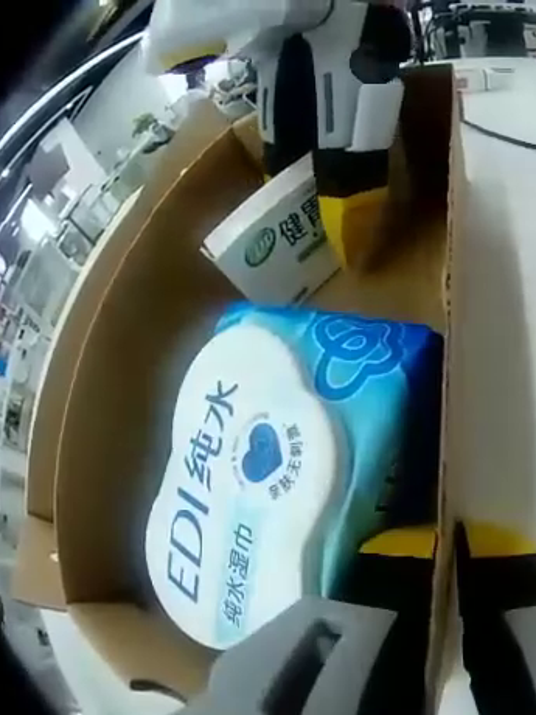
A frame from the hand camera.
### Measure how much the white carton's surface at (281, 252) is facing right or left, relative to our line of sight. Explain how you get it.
Normal (right, down, forward): [0.41, 0.52, -0.75]
Result: 25° right

